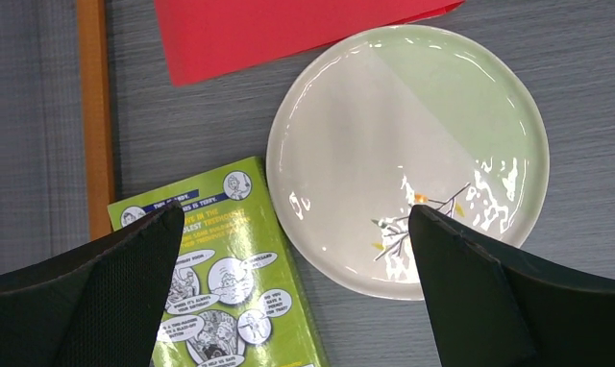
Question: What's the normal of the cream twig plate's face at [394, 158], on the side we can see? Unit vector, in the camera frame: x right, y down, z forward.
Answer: [-0.11, 0.05, -0.99]

